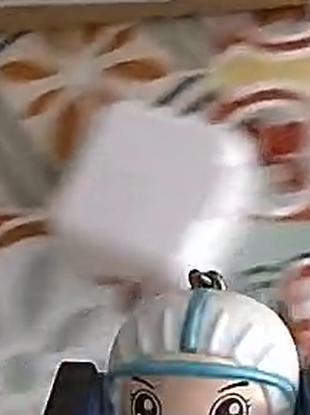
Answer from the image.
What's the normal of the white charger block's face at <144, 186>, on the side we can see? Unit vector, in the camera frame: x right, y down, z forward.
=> (-0.22, -0.41, -0.89)
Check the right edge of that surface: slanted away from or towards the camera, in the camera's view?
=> towards the camera
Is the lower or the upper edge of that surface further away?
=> the upper edge
